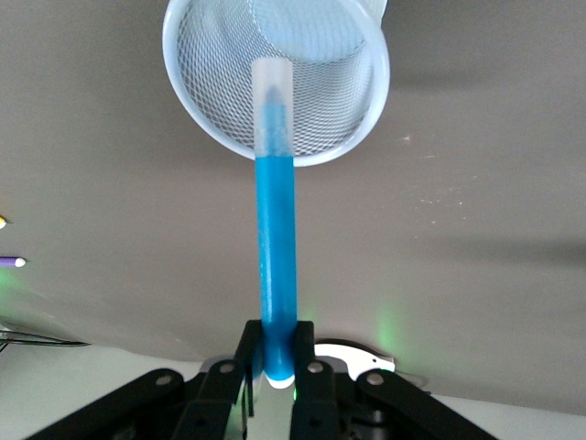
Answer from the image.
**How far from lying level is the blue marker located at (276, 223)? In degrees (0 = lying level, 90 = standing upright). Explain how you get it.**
Ends: lower (281, 387); upper (271, 59)
Axis, upper to lower (right, down, forward): (0.02, 0.98, 0.18)
Up: (-0.19, 0.77, -0.61)
Result: 40 degrees.

